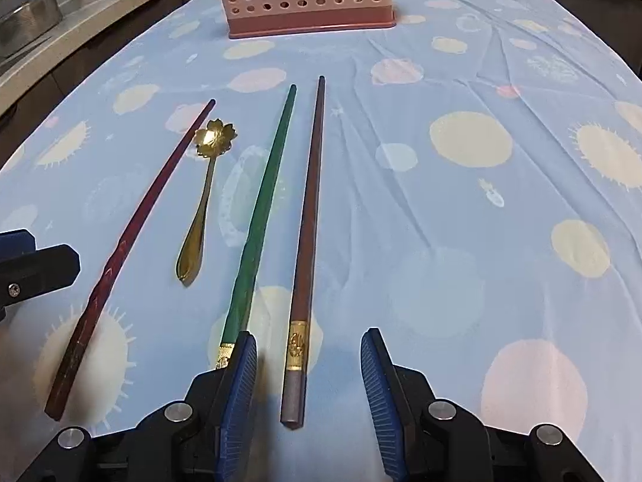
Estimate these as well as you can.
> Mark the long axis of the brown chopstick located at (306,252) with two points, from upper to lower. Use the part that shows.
(322,76) and (290,428)
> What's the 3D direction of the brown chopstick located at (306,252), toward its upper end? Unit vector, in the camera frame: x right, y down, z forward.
x=0.05, y=-0.78, z=0.62
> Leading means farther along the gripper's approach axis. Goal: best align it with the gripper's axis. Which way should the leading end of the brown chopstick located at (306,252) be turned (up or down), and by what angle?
turn it 39 degrees down
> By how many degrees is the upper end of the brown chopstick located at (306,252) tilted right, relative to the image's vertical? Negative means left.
5
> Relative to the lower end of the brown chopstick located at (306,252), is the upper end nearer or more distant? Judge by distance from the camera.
more distant
